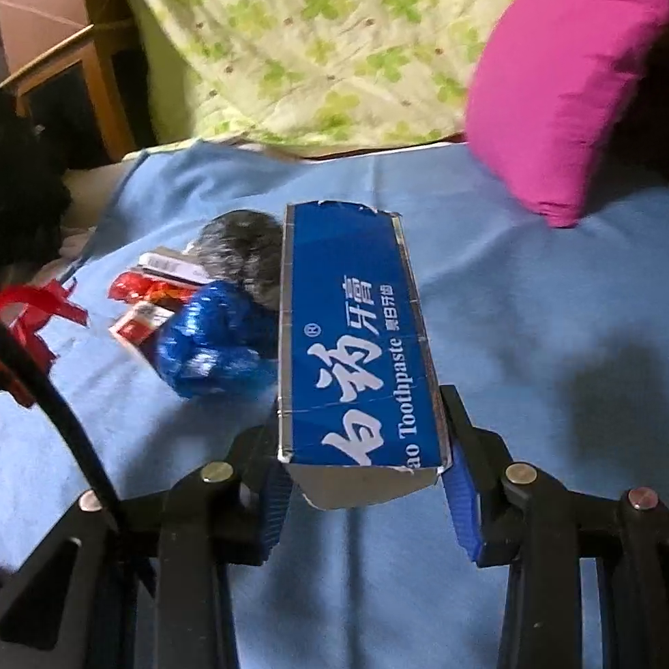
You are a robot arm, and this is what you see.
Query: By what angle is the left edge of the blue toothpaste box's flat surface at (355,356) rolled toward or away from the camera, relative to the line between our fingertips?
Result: 6° toward
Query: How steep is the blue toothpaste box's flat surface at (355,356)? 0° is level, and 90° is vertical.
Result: 20°
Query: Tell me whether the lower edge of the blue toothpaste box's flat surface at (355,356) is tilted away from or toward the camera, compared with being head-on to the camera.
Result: toward
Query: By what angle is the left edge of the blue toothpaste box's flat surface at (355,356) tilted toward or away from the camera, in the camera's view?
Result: 6° toward
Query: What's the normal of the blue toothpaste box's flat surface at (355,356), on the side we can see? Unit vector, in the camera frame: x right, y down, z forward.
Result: (0.05, -0.57, -0.82)
